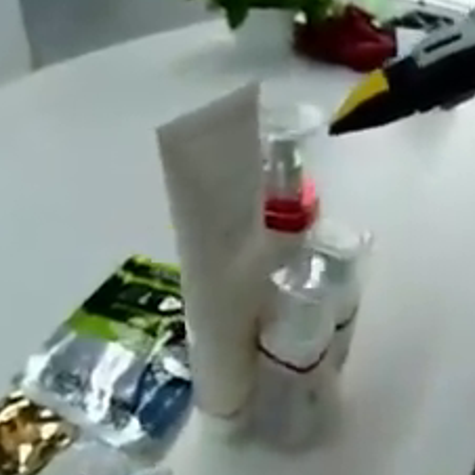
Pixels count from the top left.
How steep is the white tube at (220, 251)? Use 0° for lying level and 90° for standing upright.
85°.
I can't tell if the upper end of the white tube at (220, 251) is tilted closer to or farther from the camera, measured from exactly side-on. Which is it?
Closer.
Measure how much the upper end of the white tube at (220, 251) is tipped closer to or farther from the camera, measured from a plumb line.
Farther by 5°.
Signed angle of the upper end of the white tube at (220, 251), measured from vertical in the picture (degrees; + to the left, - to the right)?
2
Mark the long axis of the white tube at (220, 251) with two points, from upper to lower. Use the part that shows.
(211, 86) and (224, 417)
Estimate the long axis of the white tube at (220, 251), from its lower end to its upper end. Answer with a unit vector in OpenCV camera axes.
(-0.01, -0.86, -0.51)
